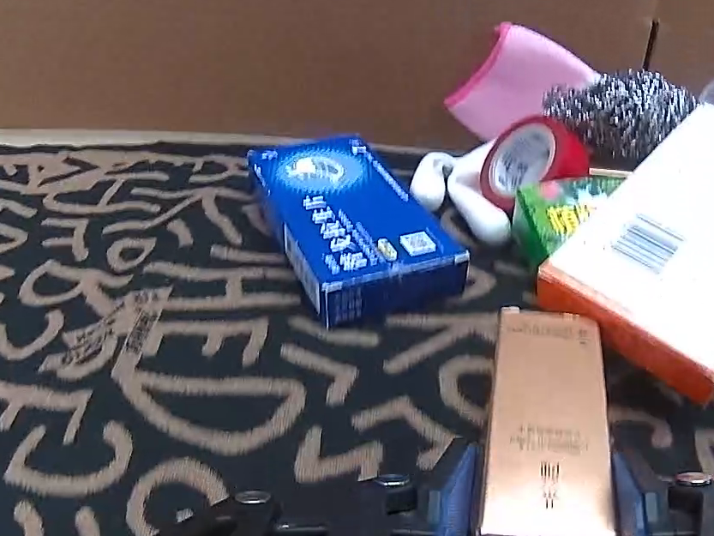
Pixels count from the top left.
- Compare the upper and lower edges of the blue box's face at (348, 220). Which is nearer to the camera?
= lower
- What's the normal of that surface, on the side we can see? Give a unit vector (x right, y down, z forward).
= (0.02, -0.81, -0.59)
